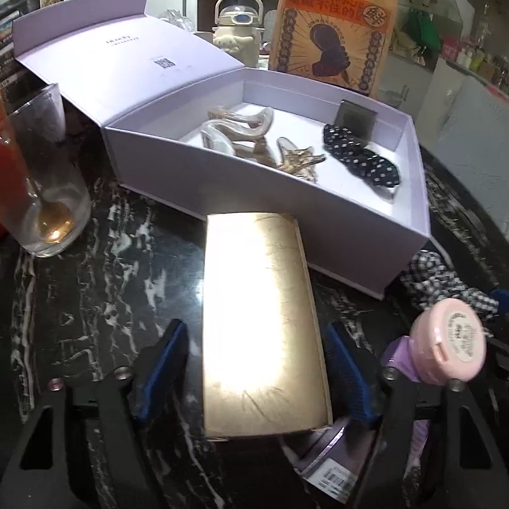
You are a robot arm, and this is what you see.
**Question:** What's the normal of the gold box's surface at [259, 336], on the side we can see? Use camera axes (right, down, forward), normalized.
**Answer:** x=0.07, y=-0.57, z=-0.82

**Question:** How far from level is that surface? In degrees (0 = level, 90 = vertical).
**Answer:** 1 deg

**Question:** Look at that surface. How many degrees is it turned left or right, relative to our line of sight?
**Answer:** right by 5 deg

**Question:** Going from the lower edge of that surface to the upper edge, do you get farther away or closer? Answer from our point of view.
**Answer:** farther away

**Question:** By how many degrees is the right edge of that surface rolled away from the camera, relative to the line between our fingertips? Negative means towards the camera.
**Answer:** 3

